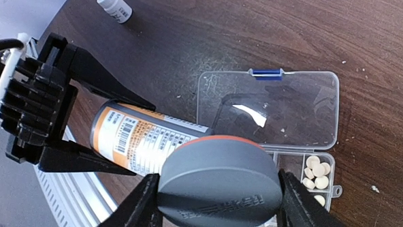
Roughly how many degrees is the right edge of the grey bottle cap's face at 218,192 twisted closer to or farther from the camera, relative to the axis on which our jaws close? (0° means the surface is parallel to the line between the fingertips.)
Farther by 1 degree
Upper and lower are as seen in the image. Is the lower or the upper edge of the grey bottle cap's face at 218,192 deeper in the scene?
Lower
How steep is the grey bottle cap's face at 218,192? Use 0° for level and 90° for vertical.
48 degrees
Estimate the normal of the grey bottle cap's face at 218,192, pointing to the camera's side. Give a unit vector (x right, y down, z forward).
[-0.04, 0.47, -0.88]
